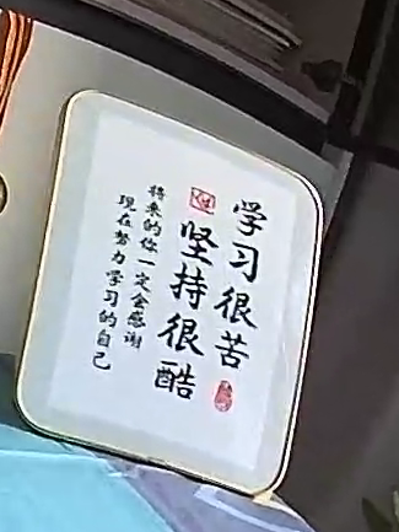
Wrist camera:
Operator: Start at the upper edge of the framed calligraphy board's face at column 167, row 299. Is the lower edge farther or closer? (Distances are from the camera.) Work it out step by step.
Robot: Normal (right, down, forward): (0.48, -0.22, -0.85)
Result: closer
